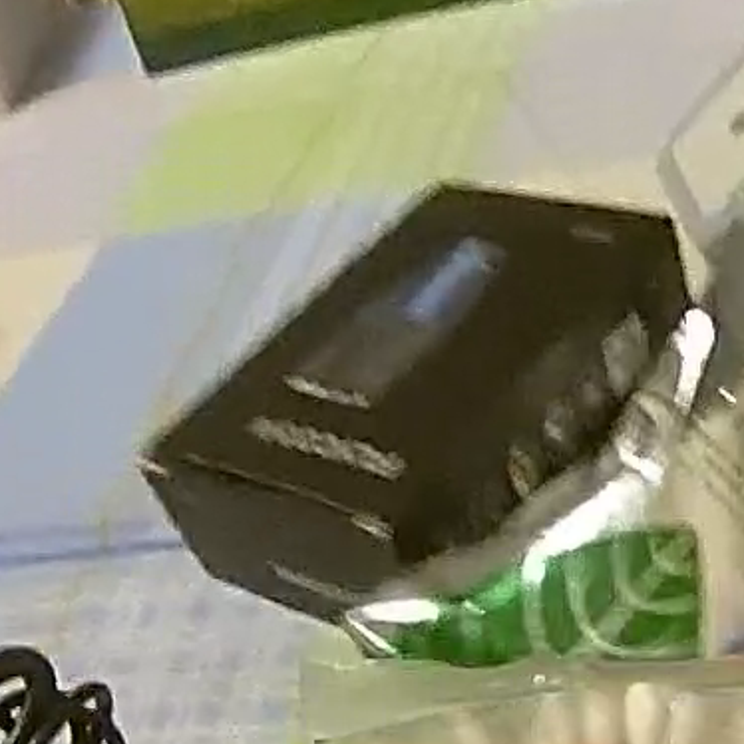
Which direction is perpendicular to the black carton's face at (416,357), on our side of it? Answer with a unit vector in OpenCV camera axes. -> x=-0.26, y=-0.78, z=-0.57
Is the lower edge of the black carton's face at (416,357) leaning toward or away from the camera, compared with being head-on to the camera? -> toward the camera
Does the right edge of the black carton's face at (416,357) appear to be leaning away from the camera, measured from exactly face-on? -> no
